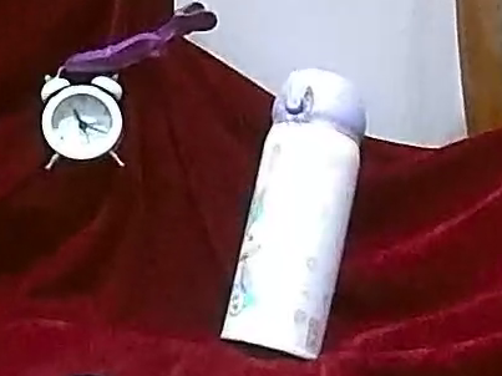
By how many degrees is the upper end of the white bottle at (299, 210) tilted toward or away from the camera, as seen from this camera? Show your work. Ends: upper (330, 71); lower (264, 349)
Axis, lower to upper (right, down, forward): x=0.24, y=-0.93, z=0.26
Result: away by 15°
